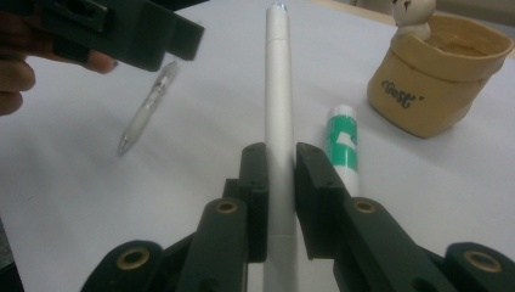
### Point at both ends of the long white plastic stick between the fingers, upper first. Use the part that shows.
<276, 4> and <283, 291>

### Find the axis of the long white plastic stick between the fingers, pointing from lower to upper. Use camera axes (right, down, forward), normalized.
(0.01, -0.91, 0.41)

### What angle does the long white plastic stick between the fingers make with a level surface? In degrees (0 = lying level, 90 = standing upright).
20°.

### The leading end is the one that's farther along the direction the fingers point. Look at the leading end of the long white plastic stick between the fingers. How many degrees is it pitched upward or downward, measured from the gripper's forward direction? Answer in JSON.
{"direction": "up", "degrees": 48}

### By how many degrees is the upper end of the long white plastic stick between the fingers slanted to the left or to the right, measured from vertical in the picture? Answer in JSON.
{"direction": "left", "degrees": 1}

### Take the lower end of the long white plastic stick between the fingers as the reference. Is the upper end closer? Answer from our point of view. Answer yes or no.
No.

